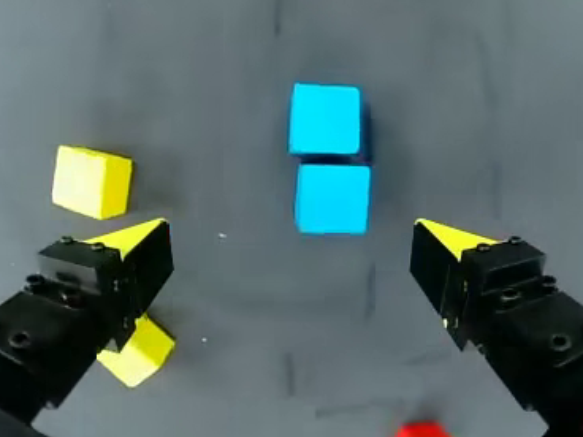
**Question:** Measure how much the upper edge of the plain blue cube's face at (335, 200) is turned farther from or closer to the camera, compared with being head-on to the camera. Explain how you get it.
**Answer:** Normal (right, down, forward): (0.02, 0.17, -0.98)
Result: Closer to the camera by 7 deg

